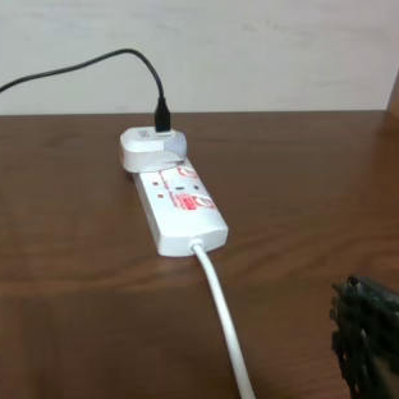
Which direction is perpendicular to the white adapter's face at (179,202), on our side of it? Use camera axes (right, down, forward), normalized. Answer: [0.12, -0.80, -0.58]
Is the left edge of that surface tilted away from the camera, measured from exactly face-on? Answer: no
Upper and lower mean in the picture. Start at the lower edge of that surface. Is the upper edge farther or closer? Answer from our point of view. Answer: farther
